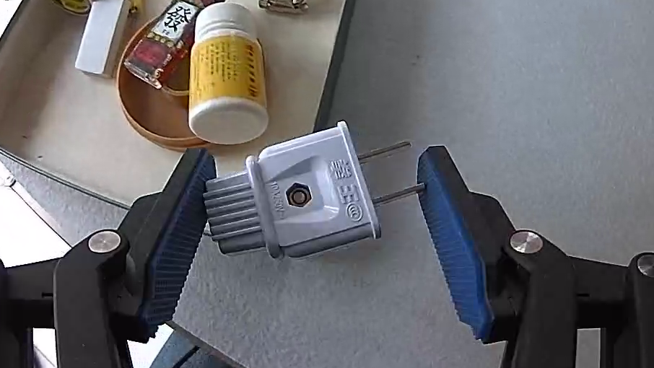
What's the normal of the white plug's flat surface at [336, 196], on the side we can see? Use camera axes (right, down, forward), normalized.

(-0.11, -0.24, -0.96)

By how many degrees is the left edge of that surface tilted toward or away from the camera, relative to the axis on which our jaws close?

Away from the camera by 8 degrees.

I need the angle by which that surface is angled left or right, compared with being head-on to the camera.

Left by 5 degrees.

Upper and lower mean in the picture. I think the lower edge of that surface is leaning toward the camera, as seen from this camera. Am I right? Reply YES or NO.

YES

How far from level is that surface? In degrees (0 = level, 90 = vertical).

4 degrees.

